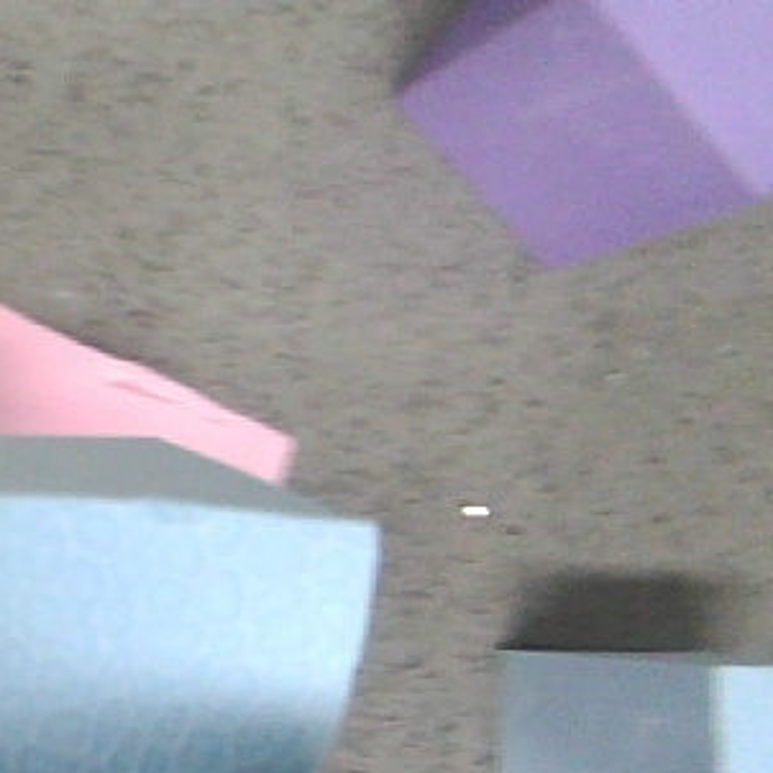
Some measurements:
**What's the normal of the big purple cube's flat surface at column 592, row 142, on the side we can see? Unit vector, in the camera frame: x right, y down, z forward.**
(-0.52, 0.70, -0.50)

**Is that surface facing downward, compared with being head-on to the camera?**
Yes.

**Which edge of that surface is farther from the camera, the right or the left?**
The left edge.

